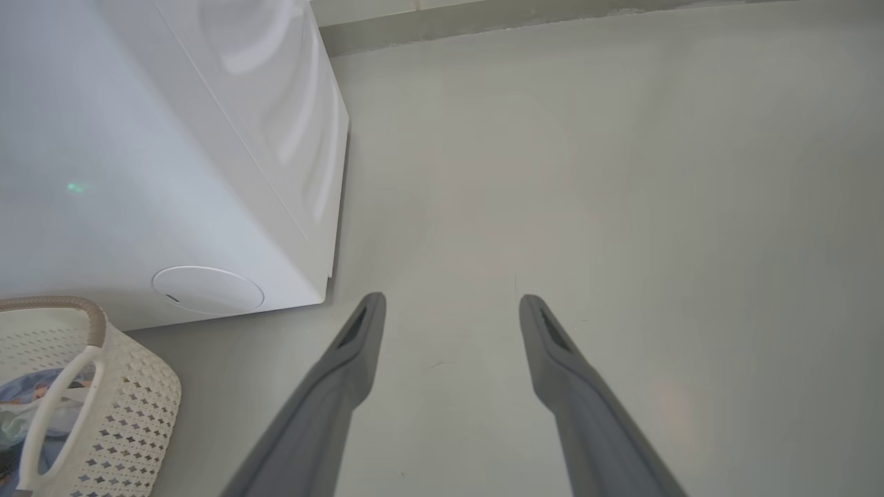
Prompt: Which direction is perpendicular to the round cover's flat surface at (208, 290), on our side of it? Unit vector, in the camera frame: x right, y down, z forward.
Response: (0.09, 0.81, -0.58)

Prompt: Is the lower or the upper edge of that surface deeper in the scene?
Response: Lower

